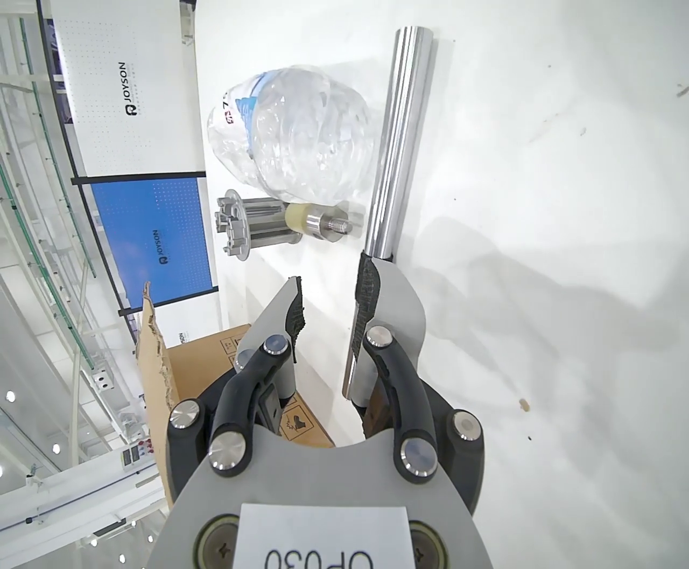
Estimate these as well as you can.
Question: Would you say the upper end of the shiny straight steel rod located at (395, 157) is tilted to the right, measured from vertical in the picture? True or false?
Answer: true

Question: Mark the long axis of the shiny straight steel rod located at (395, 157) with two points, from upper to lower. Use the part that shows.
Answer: (414, 26) and (378, 258)

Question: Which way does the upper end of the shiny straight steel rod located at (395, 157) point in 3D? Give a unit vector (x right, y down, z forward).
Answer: (0.11, -0.88, -0.46)

